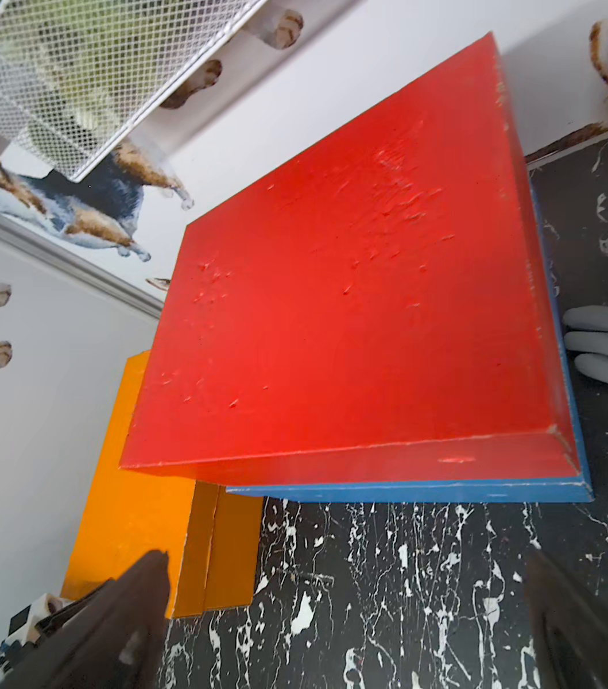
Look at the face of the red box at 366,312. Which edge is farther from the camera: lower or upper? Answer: Upper.
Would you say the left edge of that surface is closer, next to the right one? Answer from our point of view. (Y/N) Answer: N
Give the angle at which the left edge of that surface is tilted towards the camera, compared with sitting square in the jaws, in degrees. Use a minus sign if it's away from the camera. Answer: -34
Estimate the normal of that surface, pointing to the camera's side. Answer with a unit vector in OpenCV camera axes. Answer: [-0.65, -0.38, -0.66]
